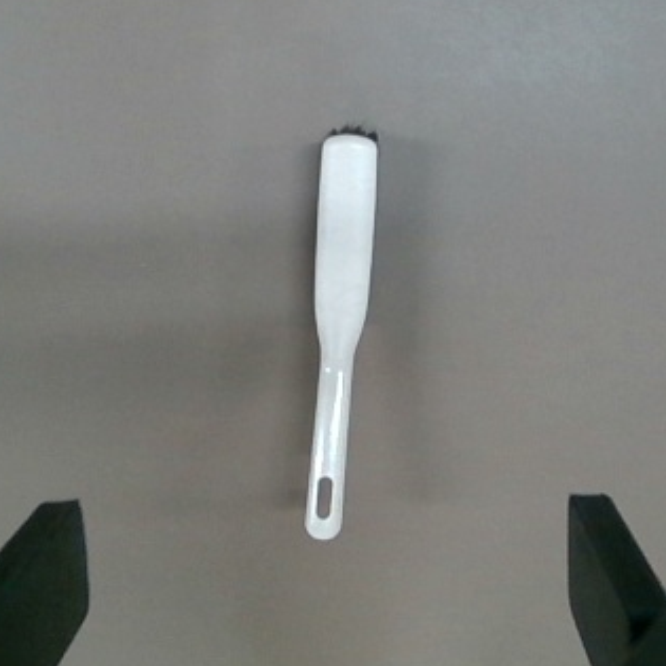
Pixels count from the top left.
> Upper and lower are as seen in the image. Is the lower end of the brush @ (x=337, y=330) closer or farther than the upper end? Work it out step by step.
Ends: lower (x=324, y=540); upper (x=349, y=133)
Axis, upper to lower (right, down, forward): [-0.06, 0.98, 0.19]
Result: Farther.
